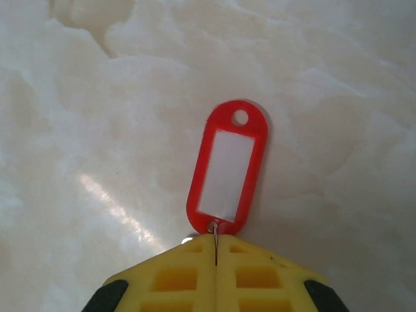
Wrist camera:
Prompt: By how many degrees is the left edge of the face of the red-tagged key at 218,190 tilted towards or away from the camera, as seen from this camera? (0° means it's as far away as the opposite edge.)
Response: 7° away

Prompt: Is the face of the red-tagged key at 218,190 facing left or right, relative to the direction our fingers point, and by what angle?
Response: 10° left

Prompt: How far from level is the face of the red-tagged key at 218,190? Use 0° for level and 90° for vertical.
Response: 6°

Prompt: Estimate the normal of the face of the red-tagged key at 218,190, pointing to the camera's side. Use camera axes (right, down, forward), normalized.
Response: x=-0.17, y=-0.06, z=-0.98

